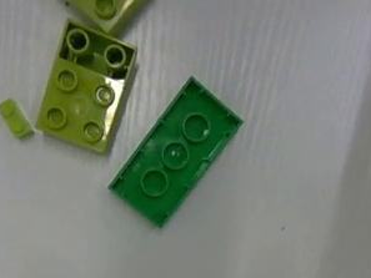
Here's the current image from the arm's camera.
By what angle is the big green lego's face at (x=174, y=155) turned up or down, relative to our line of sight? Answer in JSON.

{"direction": "up", "degrees": 3}

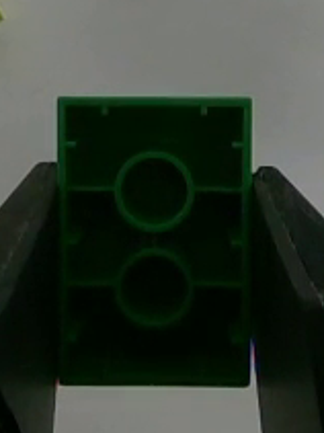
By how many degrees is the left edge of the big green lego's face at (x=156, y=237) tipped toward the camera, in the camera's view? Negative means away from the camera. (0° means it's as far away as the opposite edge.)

0

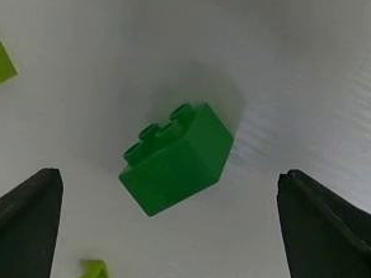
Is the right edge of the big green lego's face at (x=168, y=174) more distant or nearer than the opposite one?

nearer

